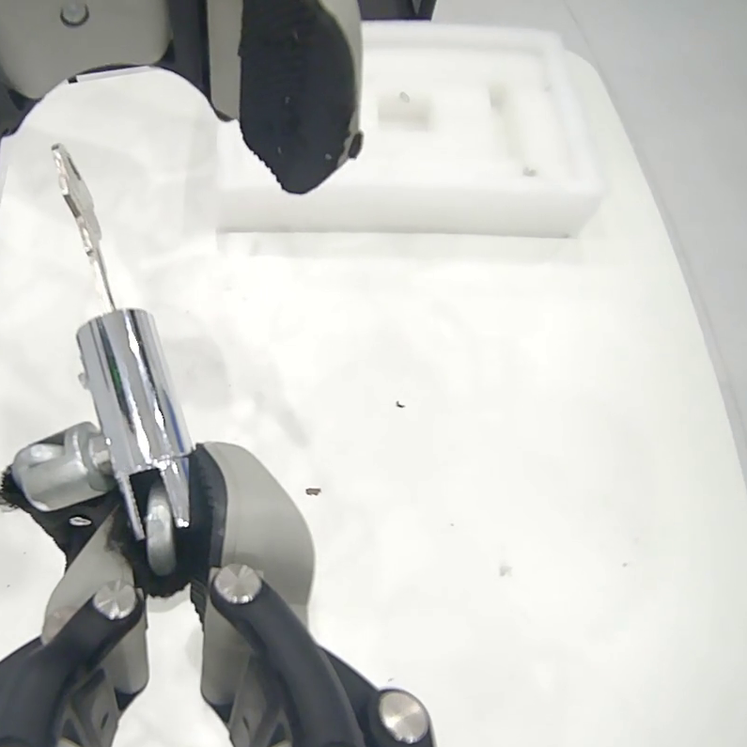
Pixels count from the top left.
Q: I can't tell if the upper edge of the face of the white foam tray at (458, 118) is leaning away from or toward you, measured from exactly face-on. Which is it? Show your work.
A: Normal (right, down, forward): x=0.17, y=-0.43, z=-0.89
Result: away
